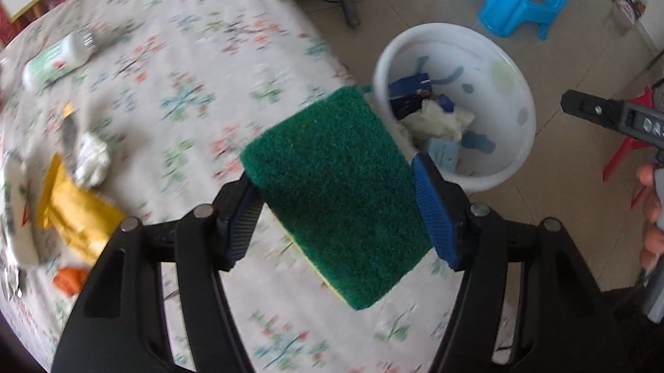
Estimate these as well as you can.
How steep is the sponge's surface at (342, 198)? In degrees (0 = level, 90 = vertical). 12 degrees
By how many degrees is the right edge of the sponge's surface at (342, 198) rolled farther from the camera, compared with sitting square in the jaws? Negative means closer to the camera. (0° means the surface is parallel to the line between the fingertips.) 14
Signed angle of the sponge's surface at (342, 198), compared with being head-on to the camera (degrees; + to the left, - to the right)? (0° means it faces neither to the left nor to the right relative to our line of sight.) -16
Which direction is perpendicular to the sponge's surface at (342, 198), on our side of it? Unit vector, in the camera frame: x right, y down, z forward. x=0.23, y=-0.03, z=-0.97
